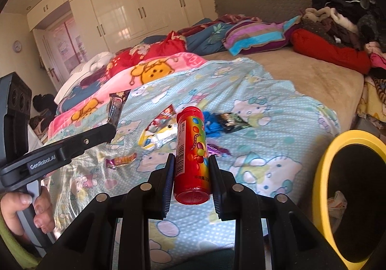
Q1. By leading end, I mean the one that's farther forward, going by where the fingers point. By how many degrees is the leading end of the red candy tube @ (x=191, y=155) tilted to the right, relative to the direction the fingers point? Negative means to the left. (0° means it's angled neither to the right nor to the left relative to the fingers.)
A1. -2

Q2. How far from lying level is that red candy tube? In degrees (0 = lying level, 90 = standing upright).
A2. 3°

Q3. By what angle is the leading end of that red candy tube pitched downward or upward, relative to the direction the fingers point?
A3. 27° up

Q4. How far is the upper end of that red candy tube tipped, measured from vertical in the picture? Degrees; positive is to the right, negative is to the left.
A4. -2

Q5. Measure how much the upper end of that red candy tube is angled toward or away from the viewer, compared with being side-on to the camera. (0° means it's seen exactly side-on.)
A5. 40° away

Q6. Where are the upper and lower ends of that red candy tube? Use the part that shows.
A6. (x=189, y=106) and (x=193, y=204)

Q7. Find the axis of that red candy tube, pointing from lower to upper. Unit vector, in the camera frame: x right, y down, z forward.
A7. [-0.04, -0.73, 0.69]

